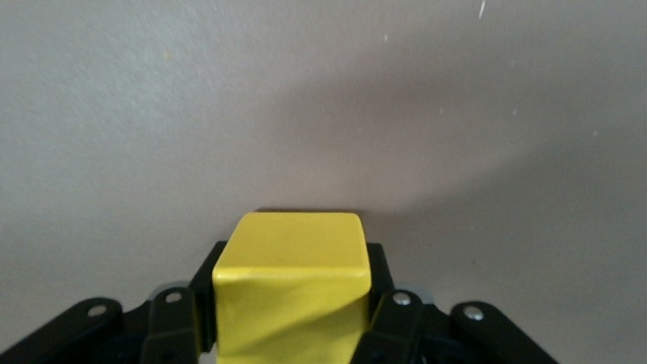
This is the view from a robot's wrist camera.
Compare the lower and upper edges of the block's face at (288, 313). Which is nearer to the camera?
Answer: The upper edge.
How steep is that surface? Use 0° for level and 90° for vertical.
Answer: 4°.
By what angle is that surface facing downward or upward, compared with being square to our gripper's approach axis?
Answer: Downward by 3°.
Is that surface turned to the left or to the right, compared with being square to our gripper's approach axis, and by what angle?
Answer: 0°.
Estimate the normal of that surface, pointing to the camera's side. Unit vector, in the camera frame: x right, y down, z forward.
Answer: (0.00, 0.32, -0.95)
